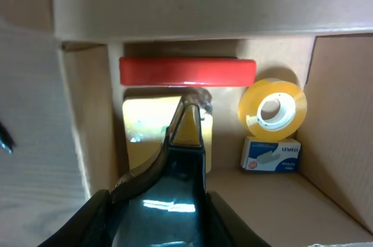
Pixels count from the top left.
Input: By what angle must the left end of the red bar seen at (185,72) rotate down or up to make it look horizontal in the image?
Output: 0°.
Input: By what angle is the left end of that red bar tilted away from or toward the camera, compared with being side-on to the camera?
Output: Toward by 3°.
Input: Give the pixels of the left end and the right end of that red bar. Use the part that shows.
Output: (120,73) and (255,72)
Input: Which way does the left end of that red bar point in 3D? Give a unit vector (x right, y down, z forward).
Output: [-1.00, -0.01, -0.06]
